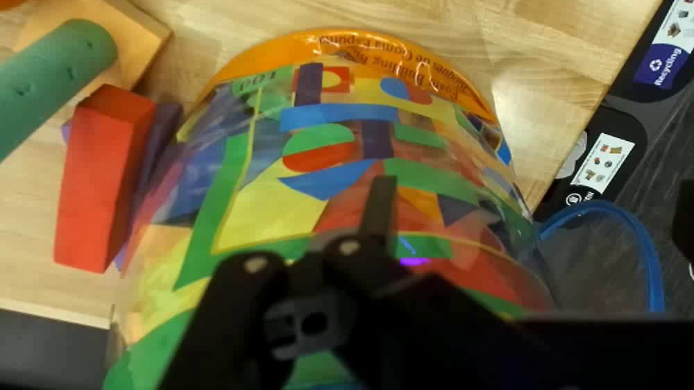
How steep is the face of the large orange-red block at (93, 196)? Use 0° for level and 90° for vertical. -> 2 deg
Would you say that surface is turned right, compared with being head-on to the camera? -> no
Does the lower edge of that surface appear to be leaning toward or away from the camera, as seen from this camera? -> away
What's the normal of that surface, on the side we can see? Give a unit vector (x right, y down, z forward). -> (-0.10, 0.57, -0.82)
